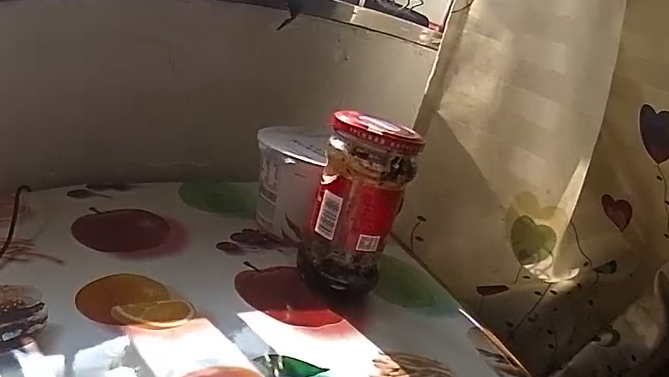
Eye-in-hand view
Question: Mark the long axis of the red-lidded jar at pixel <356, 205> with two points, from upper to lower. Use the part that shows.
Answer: <385, 120> and <326, 292>

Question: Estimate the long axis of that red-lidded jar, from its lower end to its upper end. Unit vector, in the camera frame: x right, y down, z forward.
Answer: (0.29, -0.91, -0.30)

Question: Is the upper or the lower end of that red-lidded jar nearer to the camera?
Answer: the upper end

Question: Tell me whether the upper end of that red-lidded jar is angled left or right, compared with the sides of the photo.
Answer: right

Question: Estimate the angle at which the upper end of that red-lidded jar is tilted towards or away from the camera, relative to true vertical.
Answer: 1 degree away from the camera

